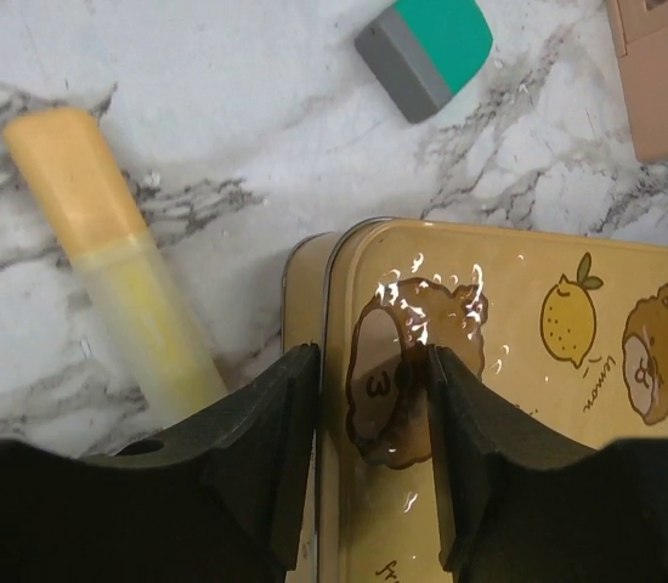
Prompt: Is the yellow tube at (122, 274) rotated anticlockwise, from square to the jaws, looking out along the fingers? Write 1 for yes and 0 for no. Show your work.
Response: Ends: upper (37, 113); lower (196, 411)
Axis, lower to upper (right, down, forward): [-0.37, -0.90, -0.22]
Fingers: [0.08, -0.76, 0.65]
Result: 1

